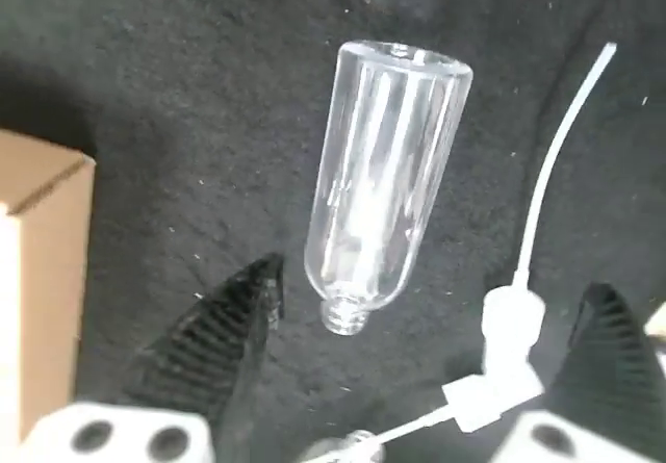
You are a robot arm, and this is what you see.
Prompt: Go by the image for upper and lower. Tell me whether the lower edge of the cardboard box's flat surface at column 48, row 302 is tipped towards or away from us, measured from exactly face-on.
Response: Away from us

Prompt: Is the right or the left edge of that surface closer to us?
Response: The left edge

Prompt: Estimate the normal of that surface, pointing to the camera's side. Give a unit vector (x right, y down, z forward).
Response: (0.96, 0.25, 0.11)

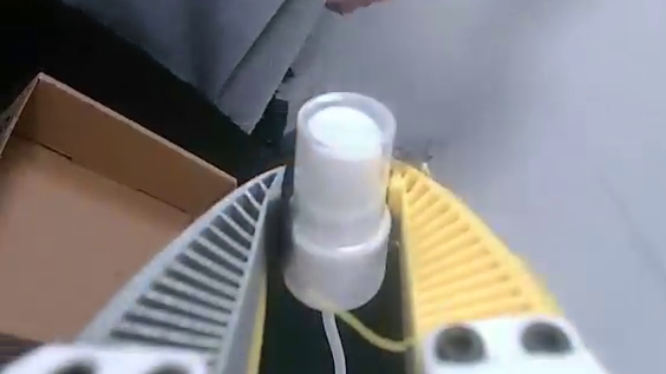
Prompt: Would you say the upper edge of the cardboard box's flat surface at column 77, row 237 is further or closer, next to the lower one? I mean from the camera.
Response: Further

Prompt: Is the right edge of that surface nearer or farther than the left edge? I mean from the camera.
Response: Farther

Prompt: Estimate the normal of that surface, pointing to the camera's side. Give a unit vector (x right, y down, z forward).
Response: (0.73, -0.51, -0.46)

